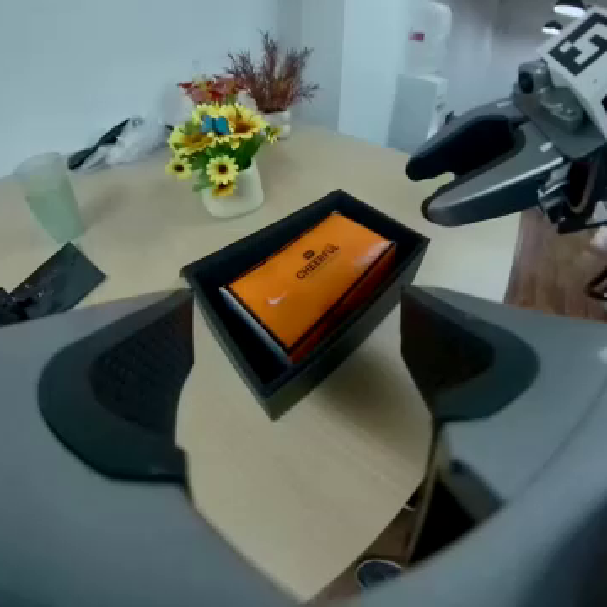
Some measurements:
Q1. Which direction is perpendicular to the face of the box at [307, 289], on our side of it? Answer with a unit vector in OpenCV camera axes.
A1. x=-0.01, y=-0.50, z=-0.87

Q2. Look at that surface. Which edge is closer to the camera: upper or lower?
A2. the lower edge

